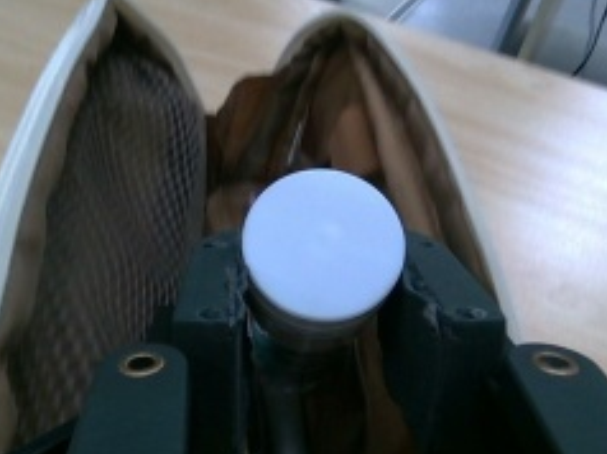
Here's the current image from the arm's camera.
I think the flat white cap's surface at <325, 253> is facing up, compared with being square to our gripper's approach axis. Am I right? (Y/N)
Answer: Y
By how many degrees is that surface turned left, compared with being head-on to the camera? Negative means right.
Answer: -5
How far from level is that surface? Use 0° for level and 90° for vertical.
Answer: 17°.
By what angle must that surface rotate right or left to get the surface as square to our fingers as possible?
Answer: Turn it 2° right.
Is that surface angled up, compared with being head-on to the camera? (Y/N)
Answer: Y
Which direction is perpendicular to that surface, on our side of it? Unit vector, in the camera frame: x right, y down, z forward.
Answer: (0.04, -0.46, -0.89)
